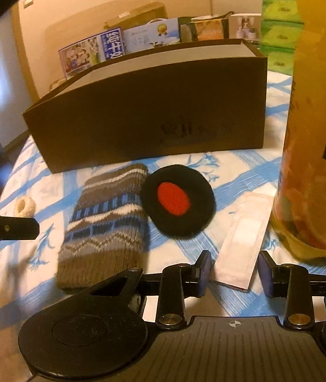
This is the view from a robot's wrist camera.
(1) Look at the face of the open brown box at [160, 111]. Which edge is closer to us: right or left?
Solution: right
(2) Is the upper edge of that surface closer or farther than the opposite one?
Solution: closer
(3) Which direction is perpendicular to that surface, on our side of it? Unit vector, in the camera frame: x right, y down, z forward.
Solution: x=-0.16, y=0.70, z=-0.69
